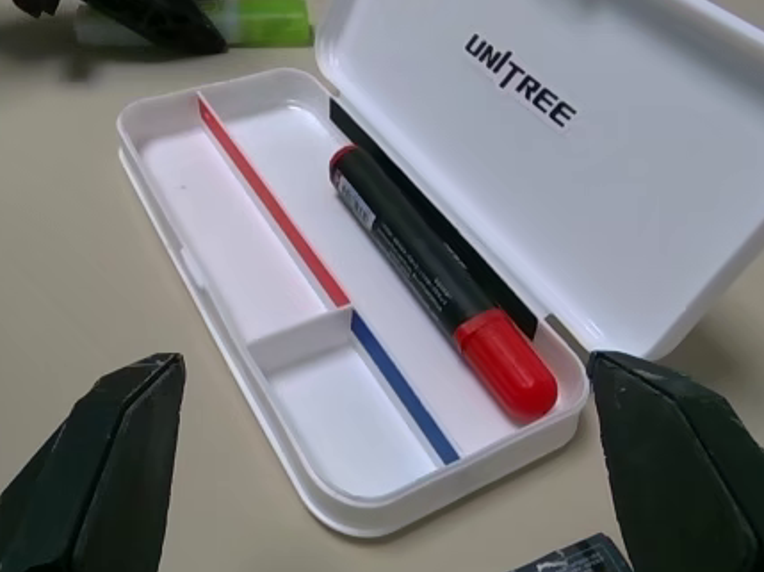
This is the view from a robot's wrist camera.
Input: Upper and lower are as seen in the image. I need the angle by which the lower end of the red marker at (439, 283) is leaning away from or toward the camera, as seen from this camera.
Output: Toward the camera by 35 degrees
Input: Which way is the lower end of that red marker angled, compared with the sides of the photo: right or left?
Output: Right
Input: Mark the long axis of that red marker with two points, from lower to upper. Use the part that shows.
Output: (542, 417) and (338, 152)
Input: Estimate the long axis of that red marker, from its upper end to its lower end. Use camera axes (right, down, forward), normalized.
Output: (0.47, 0.67, -0.58)
